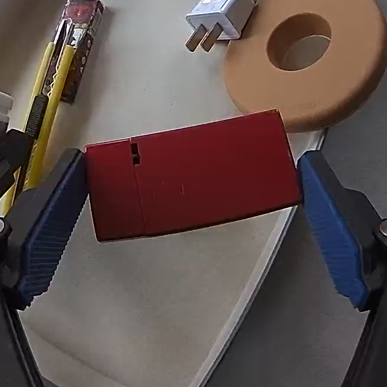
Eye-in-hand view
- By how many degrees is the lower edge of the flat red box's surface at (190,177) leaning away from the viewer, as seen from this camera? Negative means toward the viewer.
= -5
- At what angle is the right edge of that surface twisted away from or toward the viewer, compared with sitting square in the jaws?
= 0°.
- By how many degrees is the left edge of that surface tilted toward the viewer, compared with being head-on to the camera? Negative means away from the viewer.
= 0
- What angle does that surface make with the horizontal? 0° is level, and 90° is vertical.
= 5°.
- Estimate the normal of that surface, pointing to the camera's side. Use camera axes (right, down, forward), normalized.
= (0.00, -0.05, -1.00)
